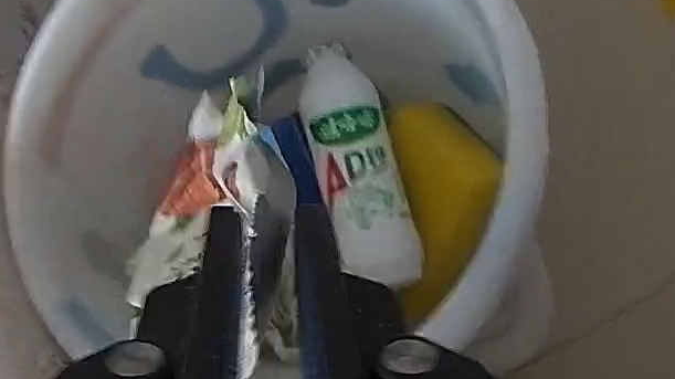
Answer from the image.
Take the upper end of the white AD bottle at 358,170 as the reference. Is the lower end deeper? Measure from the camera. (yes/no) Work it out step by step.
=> Ends: lower 393,294; upper 321,47
Axis, upper to lower (right, down, forward): (0.26, 0.92, -0.30)
Result: no
